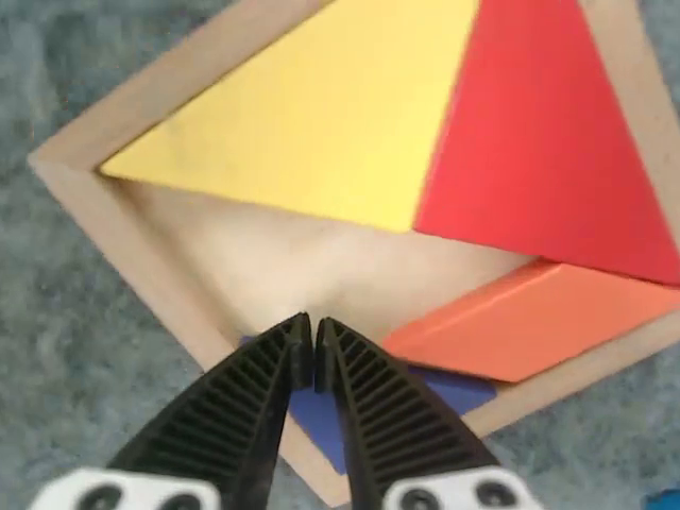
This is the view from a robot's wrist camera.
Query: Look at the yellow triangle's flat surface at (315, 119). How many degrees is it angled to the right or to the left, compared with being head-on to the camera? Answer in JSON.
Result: {"direction": "left", "degrees": 4}
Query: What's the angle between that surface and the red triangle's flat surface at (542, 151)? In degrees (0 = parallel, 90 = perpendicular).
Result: 1 degree
